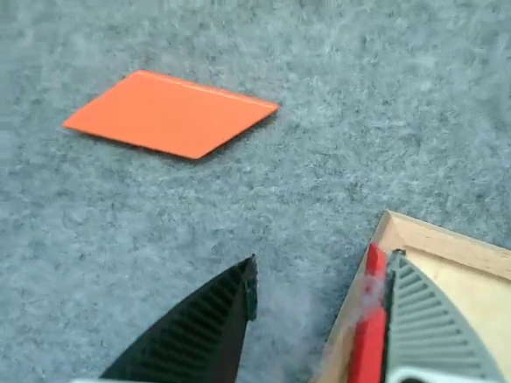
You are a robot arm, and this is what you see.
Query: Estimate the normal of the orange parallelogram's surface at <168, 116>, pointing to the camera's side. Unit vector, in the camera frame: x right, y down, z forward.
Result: [-0.05, 0.25, -0.97]
